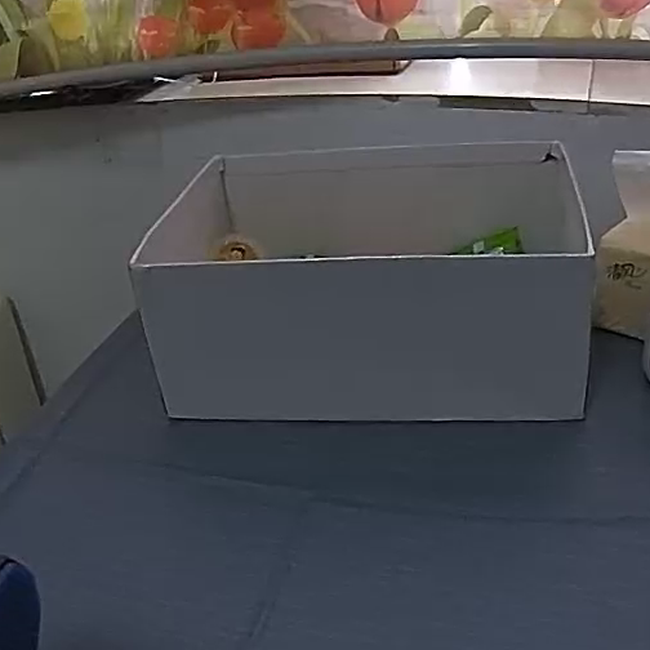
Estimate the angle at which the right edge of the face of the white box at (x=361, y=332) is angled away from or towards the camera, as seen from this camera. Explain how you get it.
Normal (right, down, forward): [-0.16, 0.51, -0.84]
Result: 8° towards.

